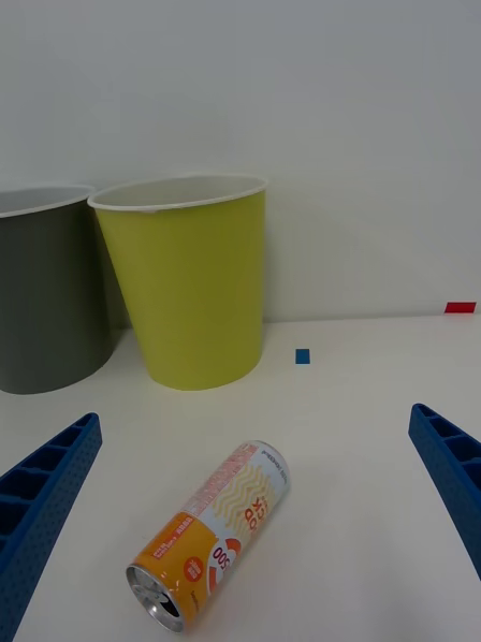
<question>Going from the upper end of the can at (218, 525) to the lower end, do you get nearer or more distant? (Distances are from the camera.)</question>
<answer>nearer</answer>
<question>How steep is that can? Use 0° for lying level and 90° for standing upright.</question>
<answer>1 degree</answer>
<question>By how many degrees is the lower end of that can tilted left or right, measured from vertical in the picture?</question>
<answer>left by 38 degrees</answer>
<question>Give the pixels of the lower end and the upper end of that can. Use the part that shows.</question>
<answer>(148, 612) and (276, 451)</answer>
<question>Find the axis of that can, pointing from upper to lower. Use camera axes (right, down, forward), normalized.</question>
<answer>[-0.57, 0.42, -0.71]</answer>
